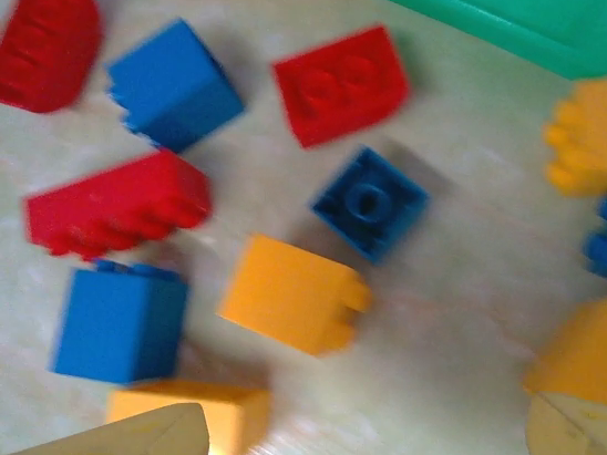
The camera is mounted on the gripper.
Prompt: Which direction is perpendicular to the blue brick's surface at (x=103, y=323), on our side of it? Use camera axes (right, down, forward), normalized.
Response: (-0.25, -0.24, -0.94)

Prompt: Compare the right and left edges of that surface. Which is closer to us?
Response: Right

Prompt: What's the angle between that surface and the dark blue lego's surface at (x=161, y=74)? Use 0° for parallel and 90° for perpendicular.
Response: 2°

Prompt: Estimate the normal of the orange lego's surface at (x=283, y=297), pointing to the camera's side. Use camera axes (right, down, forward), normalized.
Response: (-0.27, -0.24, -0.93)

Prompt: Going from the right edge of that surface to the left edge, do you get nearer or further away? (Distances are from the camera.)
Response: Further away

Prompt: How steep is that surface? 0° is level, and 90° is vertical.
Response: 1°

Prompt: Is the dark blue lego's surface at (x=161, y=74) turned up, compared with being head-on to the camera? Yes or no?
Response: Yes

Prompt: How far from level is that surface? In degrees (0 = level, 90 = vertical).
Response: 1°

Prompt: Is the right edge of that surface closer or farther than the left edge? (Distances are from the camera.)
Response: Closer

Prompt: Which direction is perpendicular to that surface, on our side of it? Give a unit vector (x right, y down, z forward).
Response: (-0.27, -0.21, -0.94)

